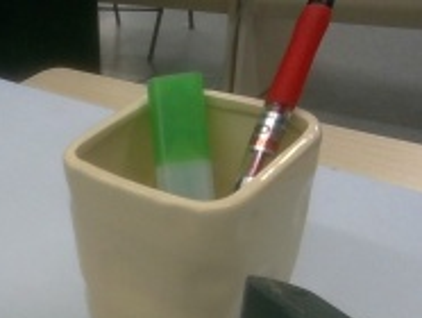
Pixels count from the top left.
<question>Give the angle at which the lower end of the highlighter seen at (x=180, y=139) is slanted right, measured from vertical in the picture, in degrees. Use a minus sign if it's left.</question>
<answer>6</answer>
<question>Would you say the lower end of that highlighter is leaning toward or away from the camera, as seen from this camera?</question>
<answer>toward the camera</answer>
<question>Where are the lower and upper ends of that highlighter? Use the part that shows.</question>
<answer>(x=187, y=203) and (x=173, y=72)</answer>
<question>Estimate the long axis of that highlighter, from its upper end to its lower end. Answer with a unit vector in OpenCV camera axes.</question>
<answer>(0.13, 0.97, -0.18)</answer>
